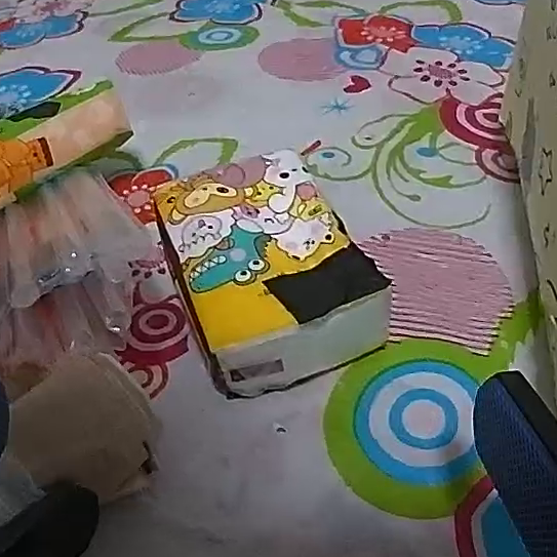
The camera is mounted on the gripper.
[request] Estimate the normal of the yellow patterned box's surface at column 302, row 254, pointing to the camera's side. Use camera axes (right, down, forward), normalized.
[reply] (-0.06, -0.71, -0.70)
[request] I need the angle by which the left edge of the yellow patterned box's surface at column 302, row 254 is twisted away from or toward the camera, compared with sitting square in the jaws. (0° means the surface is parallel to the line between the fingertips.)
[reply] away by 6°
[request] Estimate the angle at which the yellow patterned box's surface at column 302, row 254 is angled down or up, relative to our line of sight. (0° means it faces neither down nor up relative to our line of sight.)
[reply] up by 47°
